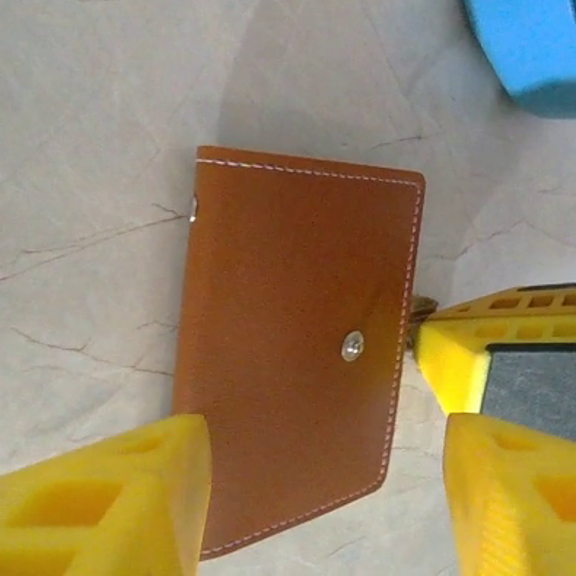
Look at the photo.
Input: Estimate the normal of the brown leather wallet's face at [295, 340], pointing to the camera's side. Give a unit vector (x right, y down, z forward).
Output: x=0.59, y=0.21, z=-0.78
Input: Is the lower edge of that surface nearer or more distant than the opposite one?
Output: More distant
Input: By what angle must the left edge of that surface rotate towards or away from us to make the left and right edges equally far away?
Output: Turn it 39° away from us
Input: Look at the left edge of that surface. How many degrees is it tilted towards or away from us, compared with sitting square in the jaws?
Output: 40° towards us
